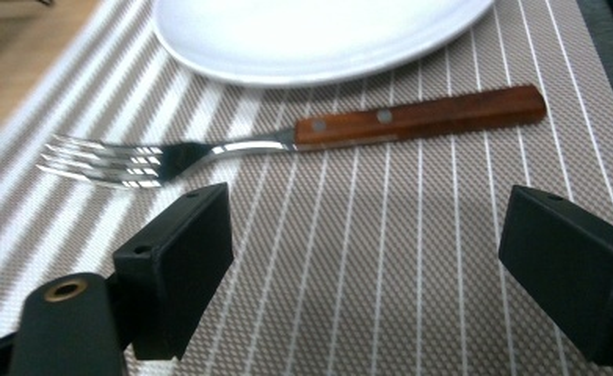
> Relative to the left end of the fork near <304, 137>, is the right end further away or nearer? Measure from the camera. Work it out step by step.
Ends: right <545, 98>; left <42, 180>
Axis, left to right (right, down, forward): [0.96, -0.13, -0.24]
Result: nearer
